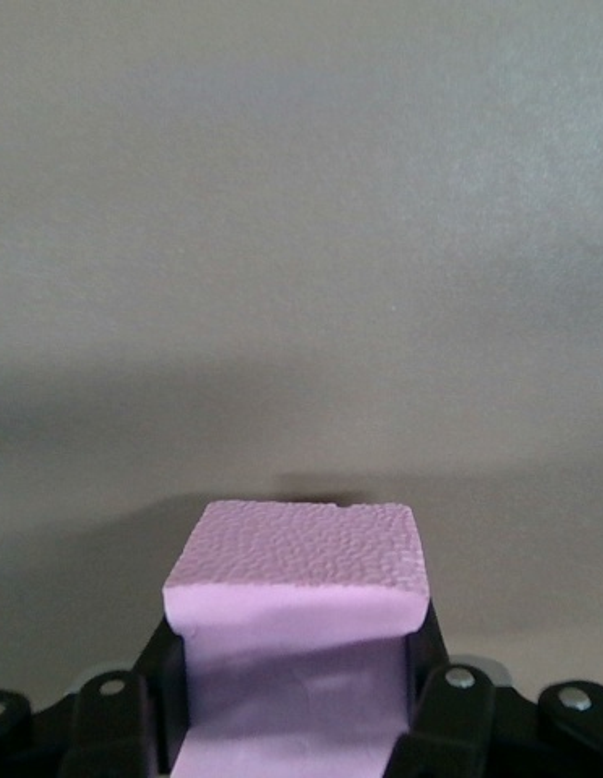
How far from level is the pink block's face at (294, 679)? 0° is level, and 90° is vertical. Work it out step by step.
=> Normal (right, down, forward): (-0.07, 0.13, -0.99)
Up: (-0.05, 0.17, -0.98)
Result: 3°.
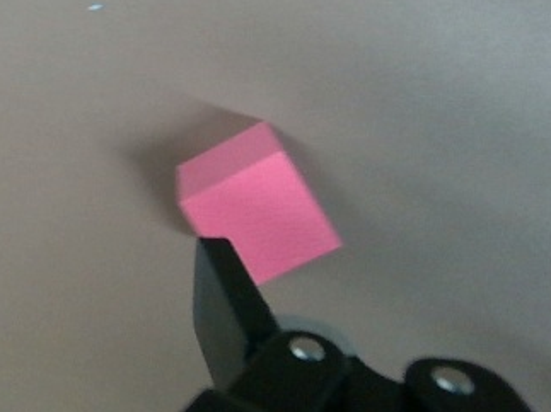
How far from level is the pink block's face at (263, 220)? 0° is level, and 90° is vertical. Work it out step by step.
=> Normal (right, down, forward): (0.15, 0.37, -0.92)
Up: (0.14, 0.38, -0.91)
Result: 1°.
